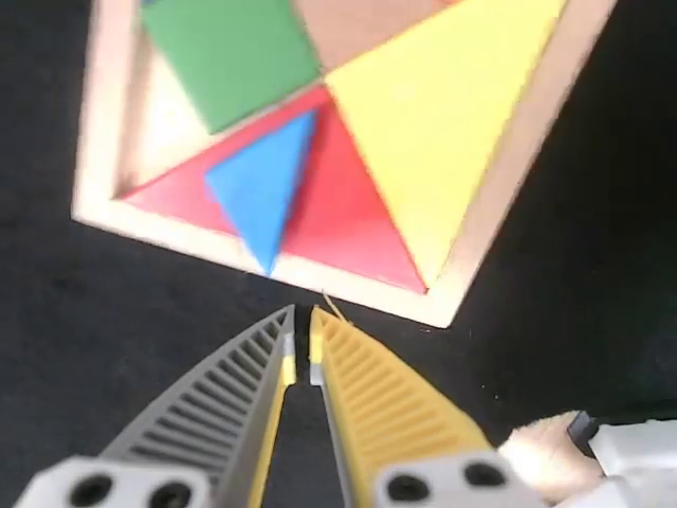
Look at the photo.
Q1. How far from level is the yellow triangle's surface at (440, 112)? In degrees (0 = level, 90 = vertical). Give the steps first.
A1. Normal (right, down, forward): [-0.05, 0.38, -0.92]
Up: [-0.04, 0.39, -0.92]
Result: 1°.

